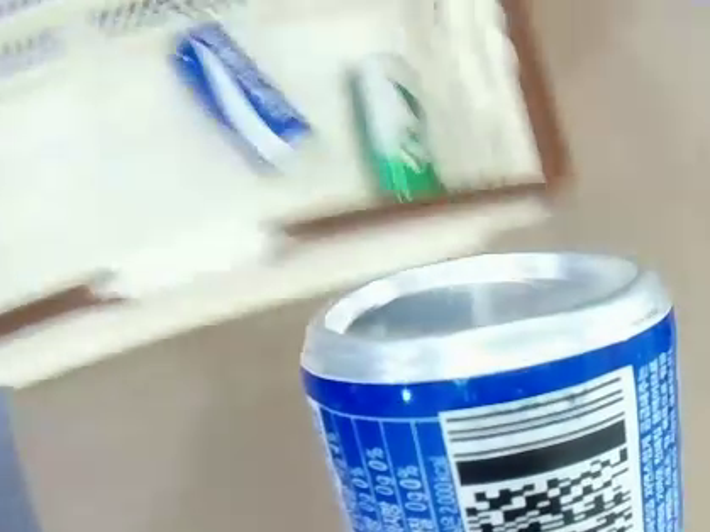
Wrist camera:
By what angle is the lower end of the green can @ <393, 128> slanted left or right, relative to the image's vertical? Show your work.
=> Ends: lower <411, 201>; upper <375, 56>
Result: Right by 14 degrees.
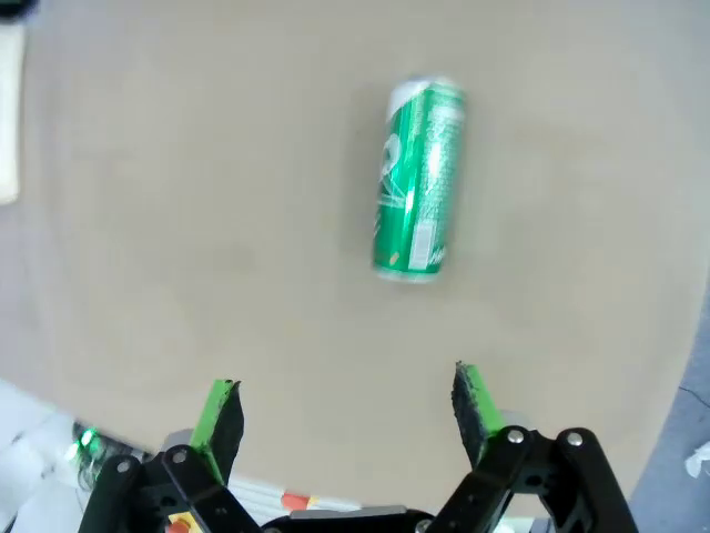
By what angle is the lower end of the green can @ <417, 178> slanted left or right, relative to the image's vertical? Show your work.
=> Ends: lower <404, 281>; upper <428, 76>
Result: Left by 7 degrees.
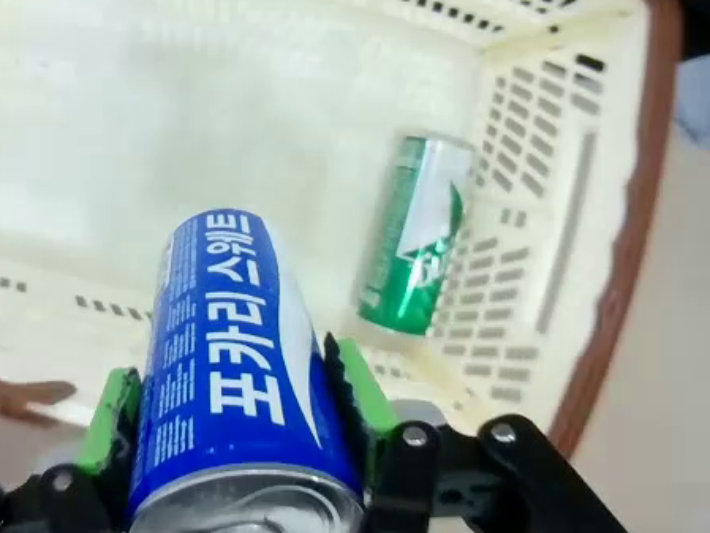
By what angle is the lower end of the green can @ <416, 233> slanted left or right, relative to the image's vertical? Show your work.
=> Ends: lower <390, 330>; upper <438, 135>
Result: Left by 14 degrees.
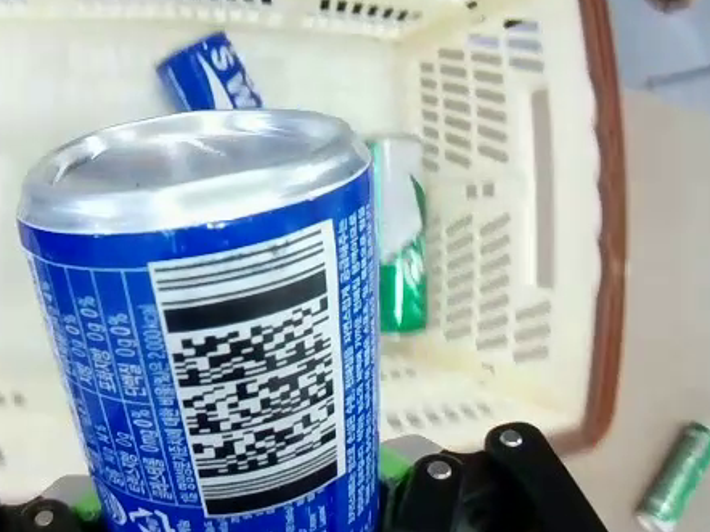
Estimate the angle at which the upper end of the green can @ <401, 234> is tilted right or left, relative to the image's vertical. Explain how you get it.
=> Ends: upper <393, 135>; lower <405, 333>
Result: Left by 3 degrees.
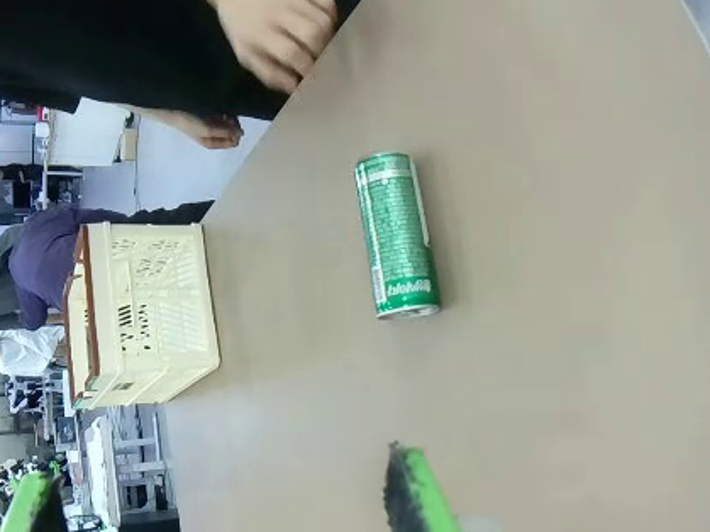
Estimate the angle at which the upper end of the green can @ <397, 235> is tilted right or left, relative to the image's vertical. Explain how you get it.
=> Ends: upper <382, 153>; lower <410, 318>
Result: Left by 10 degrees.
